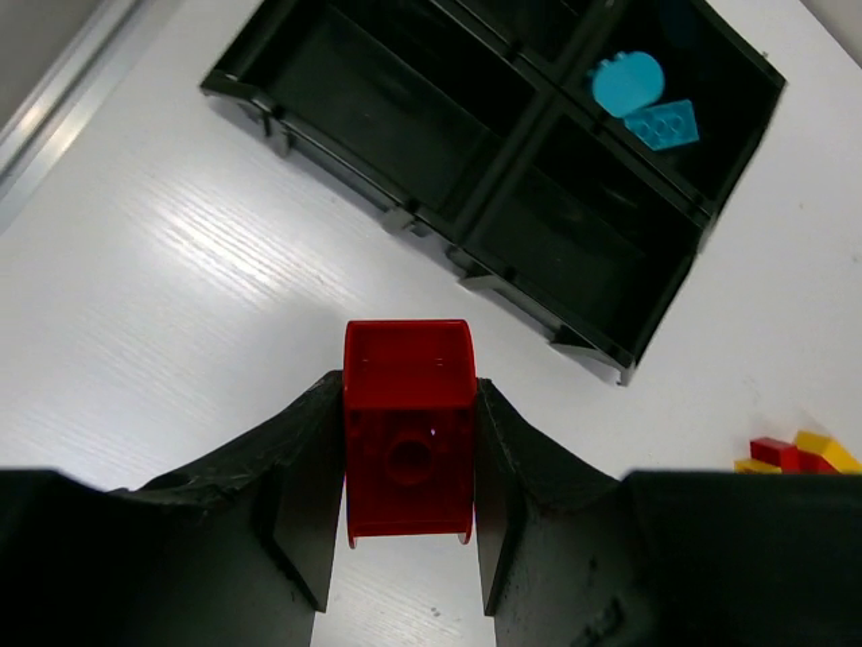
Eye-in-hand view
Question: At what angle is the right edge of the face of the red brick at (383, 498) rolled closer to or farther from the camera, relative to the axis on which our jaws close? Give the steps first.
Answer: Normal (right, down, forward): x=0.08, y=0.12, z=-0.99
Line between the fingertips: x=1.00, y=0.01, z=-0.01
Result: Farther by 5°

